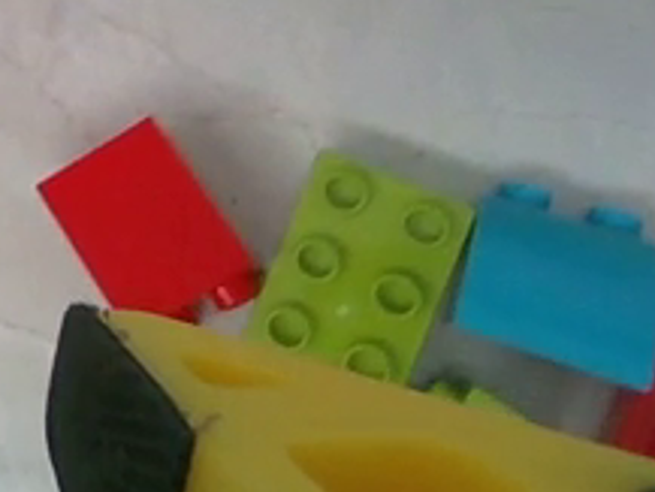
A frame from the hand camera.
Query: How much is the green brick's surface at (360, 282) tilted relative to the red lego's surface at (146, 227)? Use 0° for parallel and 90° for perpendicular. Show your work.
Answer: Normal (right, down, forward): (-0.03, -0.01, -1.00)
Other normal: (-0.03, -0.01, -1.00)
Result: 0 deg
